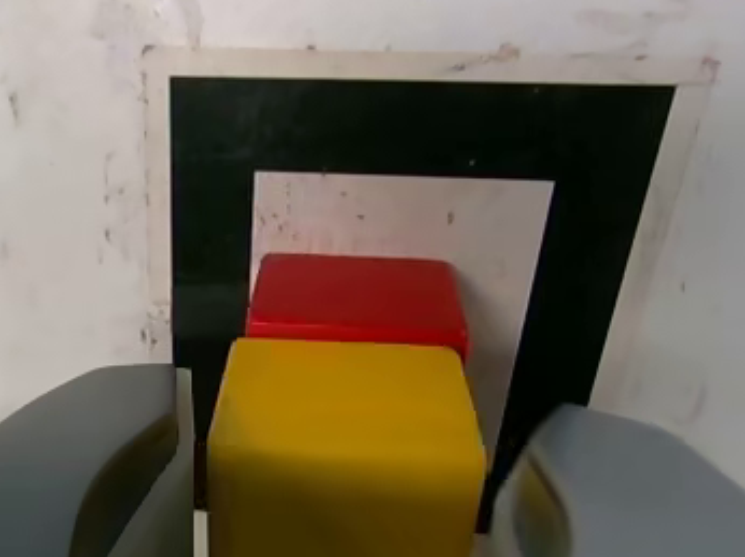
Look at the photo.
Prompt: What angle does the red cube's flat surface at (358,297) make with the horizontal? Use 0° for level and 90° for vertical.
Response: 89°.

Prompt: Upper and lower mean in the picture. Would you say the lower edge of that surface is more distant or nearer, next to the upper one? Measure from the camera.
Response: Nearer.

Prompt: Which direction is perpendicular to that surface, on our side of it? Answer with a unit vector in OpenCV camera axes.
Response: x=0.10, y=-0.94, z=-0.34

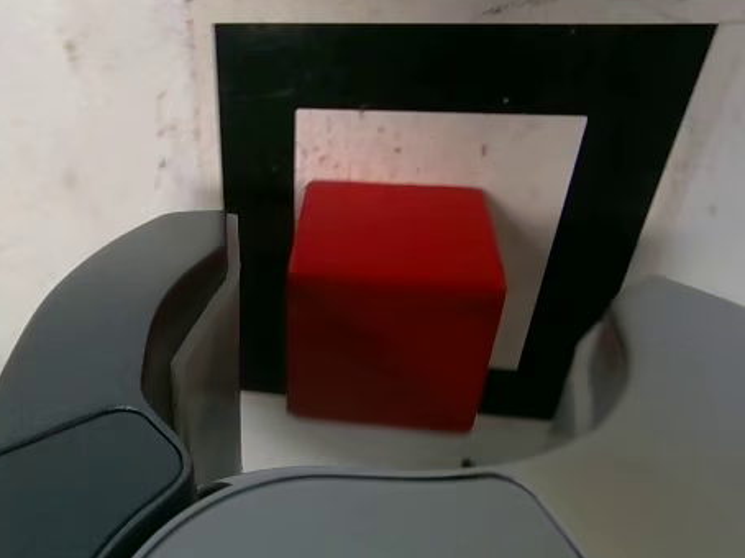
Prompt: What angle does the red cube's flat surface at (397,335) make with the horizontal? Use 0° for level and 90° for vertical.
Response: 9°.

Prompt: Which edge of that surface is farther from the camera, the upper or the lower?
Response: The lower edge.

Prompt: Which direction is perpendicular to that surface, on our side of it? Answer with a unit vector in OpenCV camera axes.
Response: x=0.01, y=0.42, z=-0.91

